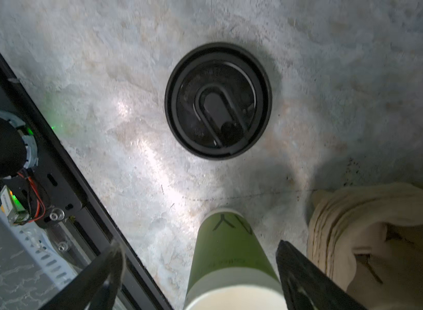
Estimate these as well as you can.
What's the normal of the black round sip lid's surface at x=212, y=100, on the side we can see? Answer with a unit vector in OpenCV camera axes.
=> (-0.06, 0.28, -0.96)
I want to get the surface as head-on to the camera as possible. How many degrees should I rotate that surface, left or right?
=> Turn it right by 3°
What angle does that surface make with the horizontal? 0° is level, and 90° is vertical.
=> 6°
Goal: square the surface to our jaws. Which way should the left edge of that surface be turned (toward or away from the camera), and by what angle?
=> Turn it toward the camera by 8°
